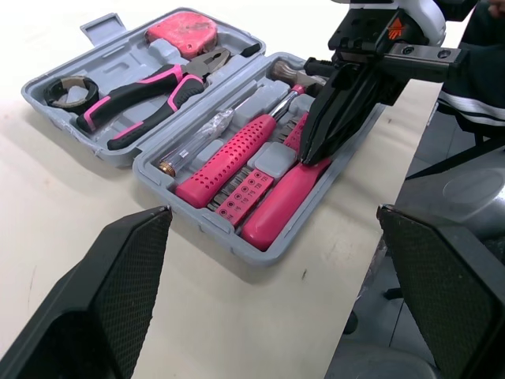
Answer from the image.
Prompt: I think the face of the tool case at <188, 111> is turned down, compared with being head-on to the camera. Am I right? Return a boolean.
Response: false

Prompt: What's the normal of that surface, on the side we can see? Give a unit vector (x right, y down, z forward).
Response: [0.05, -0.61, -0.79]

